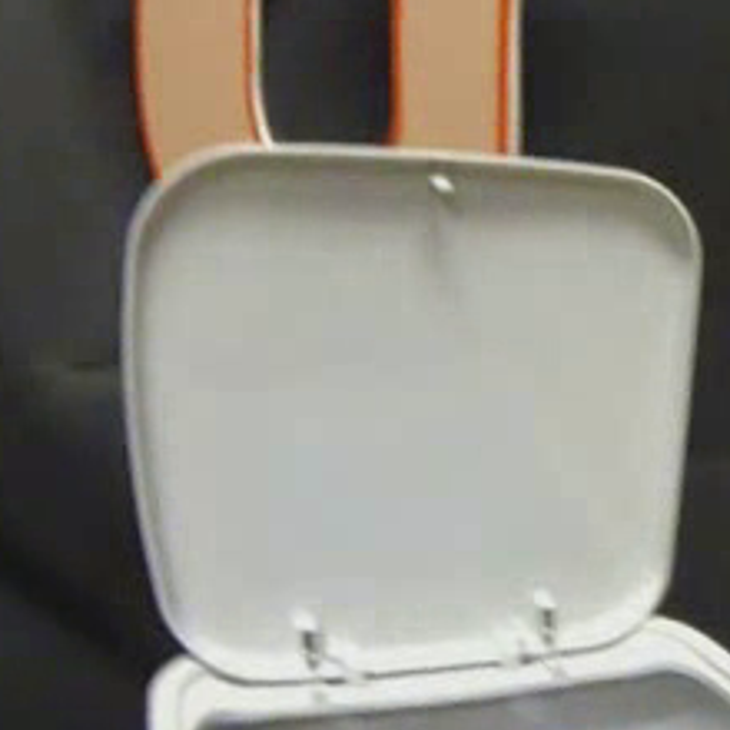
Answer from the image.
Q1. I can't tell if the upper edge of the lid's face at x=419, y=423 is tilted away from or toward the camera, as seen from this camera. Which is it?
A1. toward

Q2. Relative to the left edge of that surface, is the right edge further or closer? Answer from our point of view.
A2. further

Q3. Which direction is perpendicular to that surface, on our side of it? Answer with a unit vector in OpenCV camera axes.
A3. [0.18, 0.30, -0.94]

